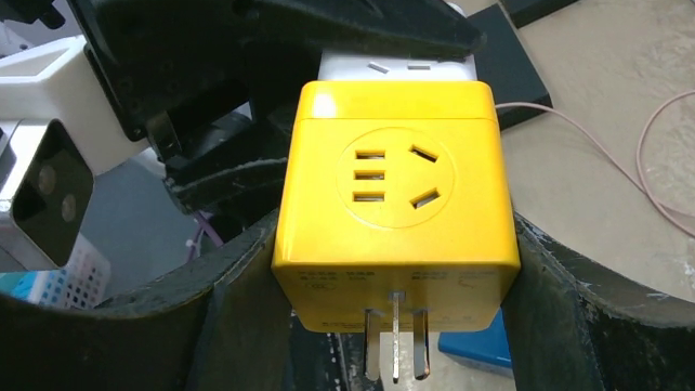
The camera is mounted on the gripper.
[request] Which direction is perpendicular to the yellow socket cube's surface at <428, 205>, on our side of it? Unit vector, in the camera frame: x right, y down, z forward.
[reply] x=-0.09, y=-0.50, z=-0.86
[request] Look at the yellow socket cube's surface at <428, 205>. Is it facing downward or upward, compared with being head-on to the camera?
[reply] up
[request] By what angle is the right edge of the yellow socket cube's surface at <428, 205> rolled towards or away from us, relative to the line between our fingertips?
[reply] 0 degrees
